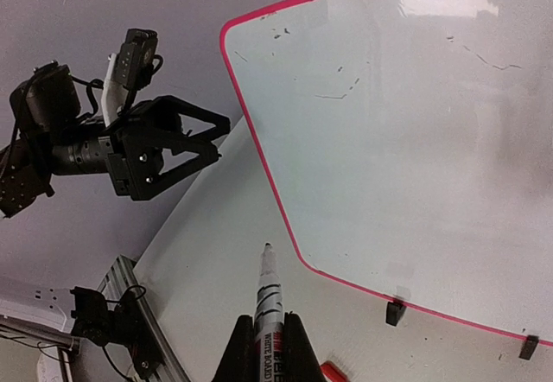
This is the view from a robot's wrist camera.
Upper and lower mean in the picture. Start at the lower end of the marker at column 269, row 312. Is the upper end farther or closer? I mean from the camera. farther
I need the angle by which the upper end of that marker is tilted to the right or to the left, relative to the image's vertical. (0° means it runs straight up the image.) 0°
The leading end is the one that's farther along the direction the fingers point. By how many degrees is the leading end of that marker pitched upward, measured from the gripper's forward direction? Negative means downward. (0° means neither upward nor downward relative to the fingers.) -13
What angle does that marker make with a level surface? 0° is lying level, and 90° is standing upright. 33°
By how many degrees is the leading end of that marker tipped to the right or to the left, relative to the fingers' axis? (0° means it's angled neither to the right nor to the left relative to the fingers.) 0°
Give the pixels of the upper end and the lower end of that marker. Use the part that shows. column 268, row 244 and column 269, row 381
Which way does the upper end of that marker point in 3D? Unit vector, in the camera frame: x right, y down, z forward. (-0.03, -0.28, 0.96)
